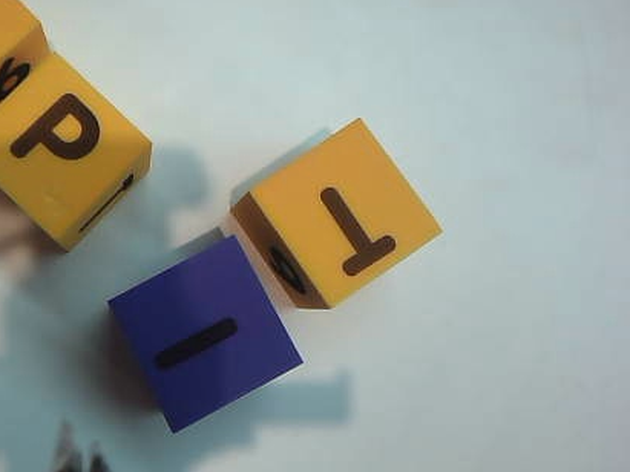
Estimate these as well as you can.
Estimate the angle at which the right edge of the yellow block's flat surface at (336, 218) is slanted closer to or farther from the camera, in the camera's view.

farther from the camera by 16°

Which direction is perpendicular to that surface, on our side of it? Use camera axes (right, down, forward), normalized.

[0.25, -0.10, -0.96]

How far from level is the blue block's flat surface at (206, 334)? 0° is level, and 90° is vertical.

0°

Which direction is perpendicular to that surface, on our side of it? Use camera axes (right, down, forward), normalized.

[0.25, -0.10, -0.96]

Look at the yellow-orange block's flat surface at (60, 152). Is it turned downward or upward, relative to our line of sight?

upward

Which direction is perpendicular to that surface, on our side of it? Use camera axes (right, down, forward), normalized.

[0.26, -0.11, -0.96]

